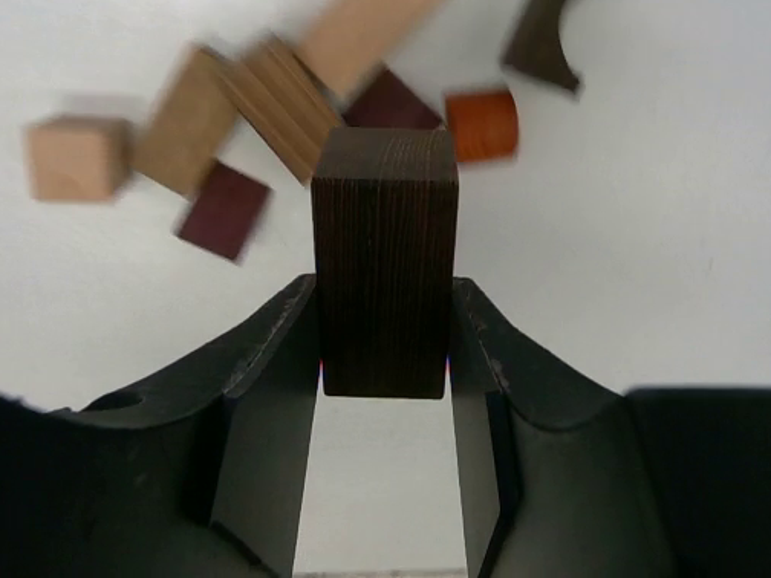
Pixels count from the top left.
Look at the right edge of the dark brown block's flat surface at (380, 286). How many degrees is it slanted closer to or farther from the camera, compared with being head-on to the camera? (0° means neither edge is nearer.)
closer to the camera by 4 degrees
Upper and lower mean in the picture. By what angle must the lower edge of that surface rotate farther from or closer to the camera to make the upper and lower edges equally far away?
turn it closer to the camera by 34 degrees
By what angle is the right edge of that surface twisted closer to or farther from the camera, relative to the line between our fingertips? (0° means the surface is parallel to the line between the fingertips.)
closer to the camera by 1 degree
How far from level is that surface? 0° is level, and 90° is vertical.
13 degrees
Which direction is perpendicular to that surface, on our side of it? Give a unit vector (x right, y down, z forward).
x=-0.06, y=0.56, z=-0.82
